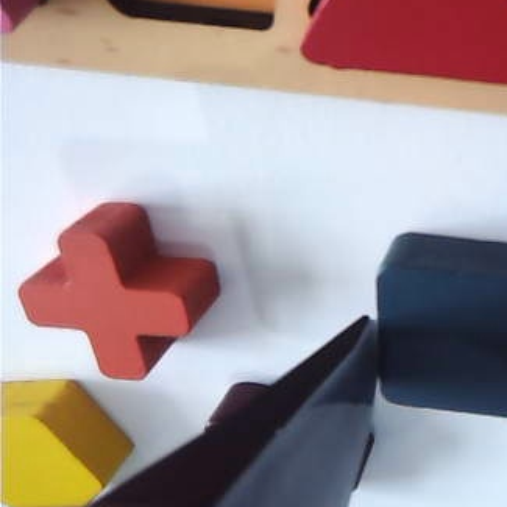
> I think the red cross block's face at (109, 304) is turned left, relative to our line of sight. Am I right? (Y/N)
Y
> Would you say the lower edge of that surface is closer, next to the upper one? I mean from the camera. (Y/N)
N
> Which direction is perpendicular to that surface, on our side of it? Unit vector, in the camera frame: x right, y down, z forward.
(-0.38, 0.50, -0.78)
